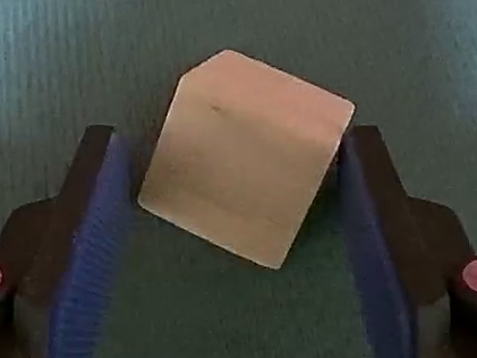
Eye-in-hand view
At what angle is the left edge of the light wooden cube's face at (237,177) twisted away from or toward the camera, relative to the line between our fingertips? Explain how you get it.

Normal (right, down, forward): (-0.31, 0.41, -0.86)
Line between the fingertips: (1.00, 0.00, 0.01)
Result: 19° away

